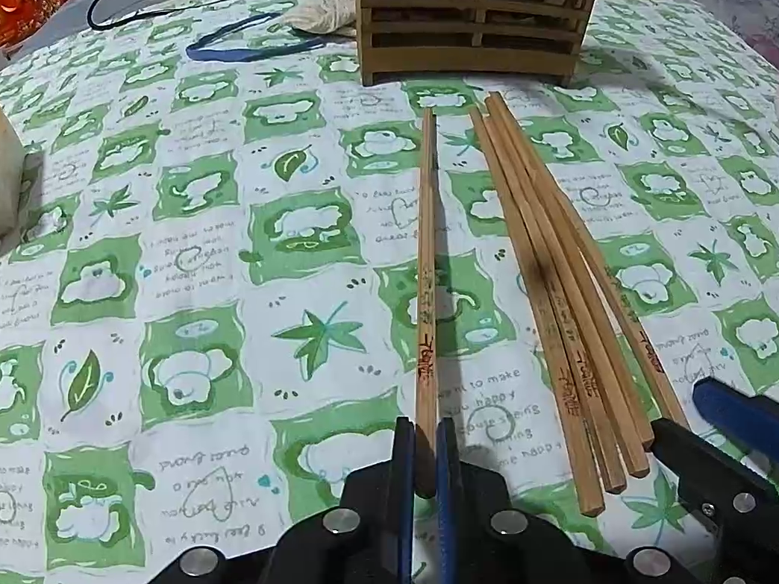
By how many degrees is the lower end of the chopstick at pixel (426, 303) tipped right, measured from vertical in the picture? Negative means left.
0
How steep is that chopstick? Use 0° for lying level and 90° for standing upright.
4 degrees
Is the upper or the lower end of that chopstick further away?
upper
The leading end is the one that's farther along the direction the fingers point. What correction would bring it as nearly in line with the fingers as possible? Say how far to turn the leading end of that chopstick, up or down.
turn it 39 degrees down
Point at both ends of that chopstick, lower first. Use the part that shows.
(425, 497) and (428, 108)
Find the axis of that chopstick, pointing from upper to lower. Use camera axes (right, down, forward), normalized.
(-0.06, 0.78, -0.63)
